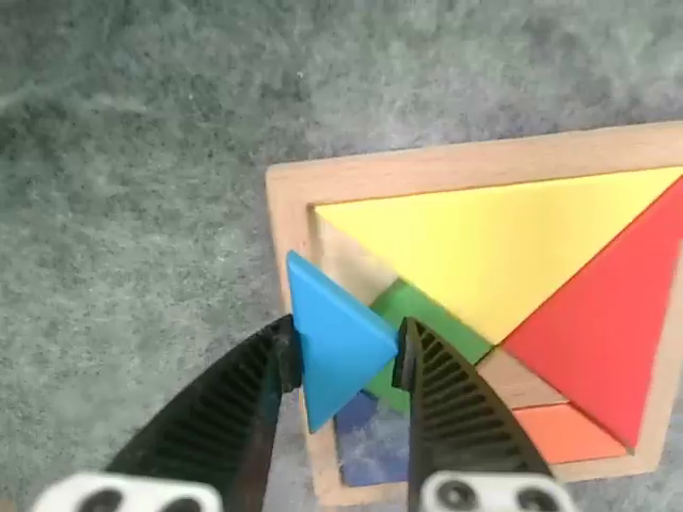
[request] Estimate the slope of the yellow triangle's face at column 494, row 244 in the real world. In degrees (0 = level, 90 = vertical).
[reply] 1°
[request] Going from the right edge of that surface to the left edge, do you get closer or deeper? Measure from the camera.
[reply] closer
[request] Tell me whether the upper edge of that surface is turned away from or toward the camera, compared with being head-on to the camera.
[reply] toward
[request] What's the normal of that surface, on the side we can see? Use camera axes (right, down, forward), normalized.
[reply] (0.10, 0.40, -0.91)
